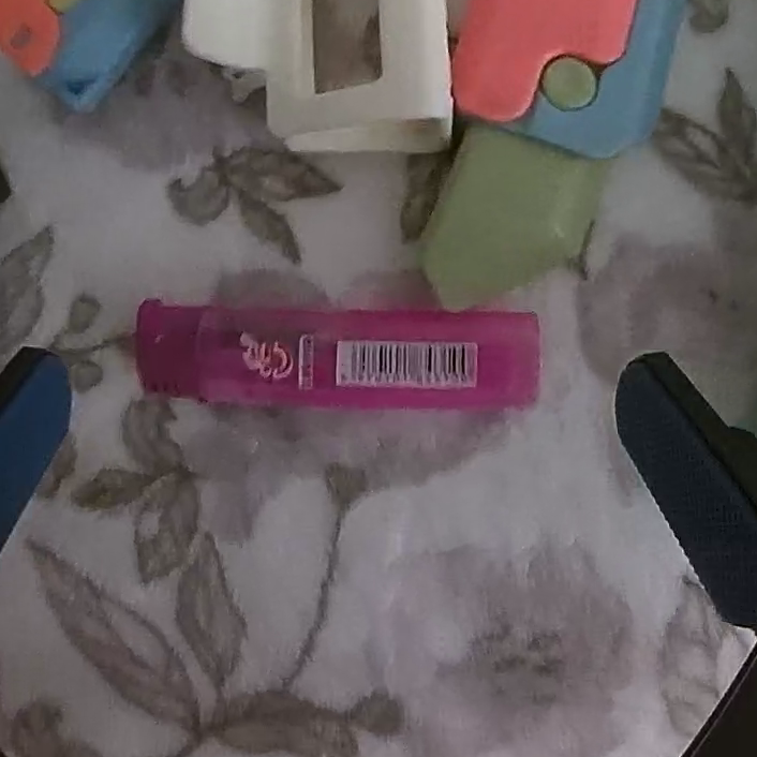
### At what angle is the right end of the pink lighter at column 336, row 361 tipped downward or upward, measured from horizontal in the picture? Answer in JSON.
{"direction": "down", "degrees": 1}

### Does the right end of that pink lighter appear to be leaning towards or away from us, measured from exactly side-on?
Towards

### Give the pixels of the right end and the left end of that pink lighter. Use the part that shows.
column 539, row 359 and column 134, row 349

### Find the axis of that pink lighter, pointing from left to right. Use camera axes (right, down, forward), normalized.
[1.00, 0.02, -0.08]

